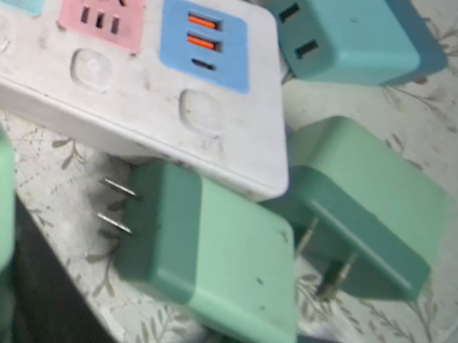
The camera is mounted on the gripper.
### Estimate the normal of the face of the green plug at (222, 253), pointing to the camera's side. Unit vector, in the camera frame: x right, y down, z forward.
x=0.60, y=-0.22, z=-0.77

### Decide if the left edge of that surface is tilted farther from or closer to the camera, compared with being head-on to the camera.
closer to the camera

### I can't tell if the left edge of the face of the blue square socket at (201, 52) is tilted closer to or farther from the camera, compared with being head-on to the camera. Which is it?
closer to the camera

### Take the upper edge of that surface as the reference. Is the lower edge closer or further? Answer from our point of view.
closer

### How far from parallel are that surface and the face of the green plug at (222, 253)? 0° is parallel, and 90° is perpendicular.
3 deg

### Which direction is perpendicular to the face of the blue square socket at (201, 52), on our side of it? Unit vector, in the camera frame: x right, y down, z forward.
x=0.56, y=-0.24, z=-0.80

